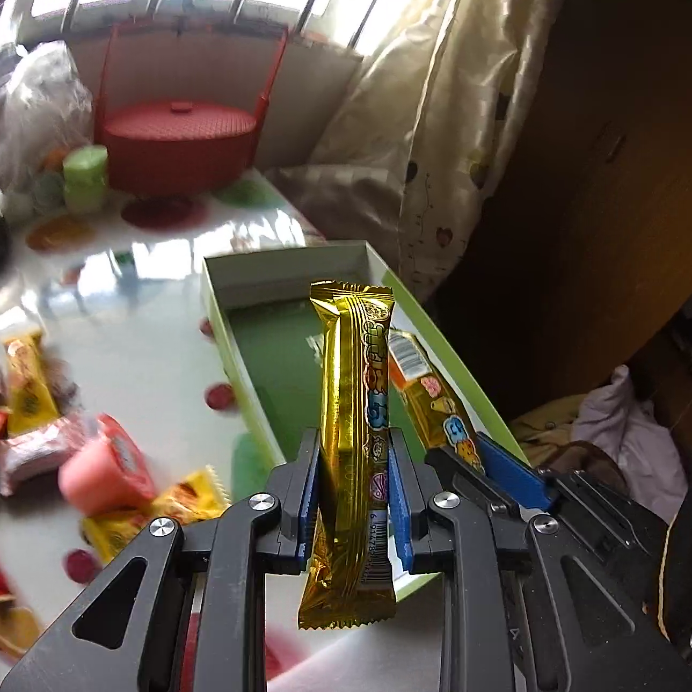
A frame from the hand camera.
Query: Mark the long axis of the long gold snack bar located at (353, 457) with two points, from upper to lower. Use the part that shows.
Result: (356, 281) and (348, 630)
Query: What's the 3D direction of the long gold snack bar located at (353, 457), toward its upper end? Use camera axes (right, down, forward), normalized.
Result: [0.03, -0.92, 0.39]
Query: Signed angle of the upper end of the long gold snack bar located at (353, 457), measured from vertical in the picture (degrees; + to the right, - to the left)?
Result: 1
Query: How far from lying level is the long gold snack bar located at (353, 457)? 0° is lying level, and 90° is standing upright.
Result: 17°
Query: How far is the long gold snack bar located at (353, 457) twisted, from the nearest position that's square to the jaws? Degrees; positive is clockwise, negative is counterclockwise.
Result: 2
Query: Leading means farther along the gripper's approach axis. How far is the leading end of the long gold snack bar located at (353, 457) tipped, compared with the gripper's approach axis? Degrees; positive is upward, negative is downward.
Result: 53
